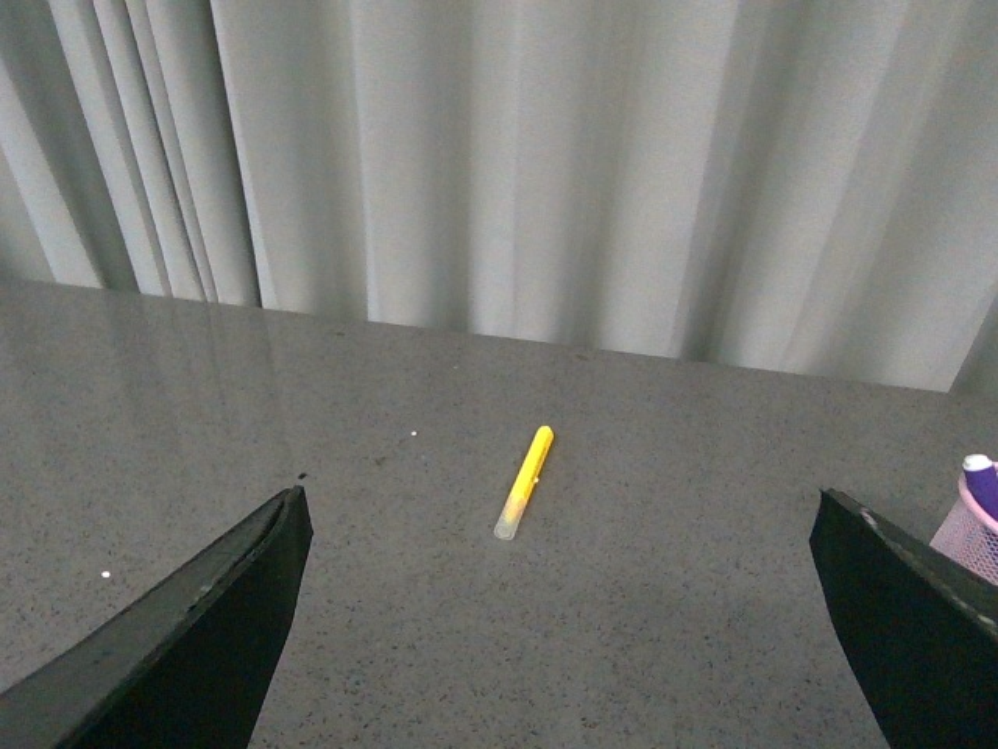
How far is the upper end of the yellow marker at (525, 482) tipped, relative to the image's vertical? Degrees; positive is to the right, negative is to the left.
23

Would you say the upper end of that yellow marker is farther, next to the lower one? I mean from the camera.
yep

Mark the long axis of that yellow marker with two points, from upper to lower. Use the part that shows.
(548, 427) and (501, 539)

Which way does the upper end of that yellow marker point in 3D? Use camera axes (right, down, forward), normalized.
(0.31, -0.53, 0.79)

